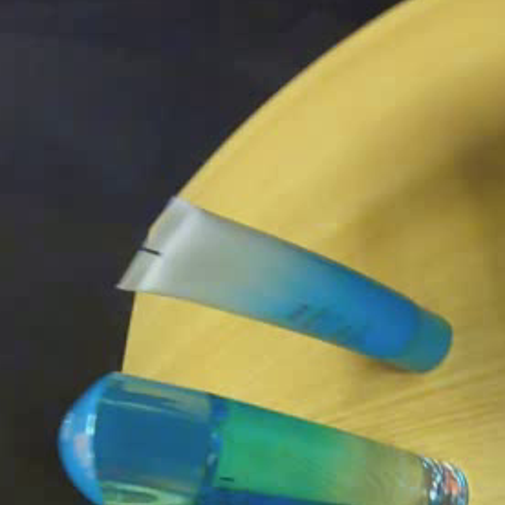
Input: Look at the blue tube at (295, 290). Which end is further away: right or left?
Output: The right end.
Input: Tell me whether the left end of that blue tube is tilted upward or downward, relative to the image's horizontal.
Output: Upward.
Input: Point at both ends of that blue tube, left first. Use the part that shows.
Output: (139, 239) and (444, 355)
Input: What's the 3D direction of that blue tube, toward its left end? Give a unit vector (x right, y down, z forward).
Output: [-0.86, -0.38, -0.33]
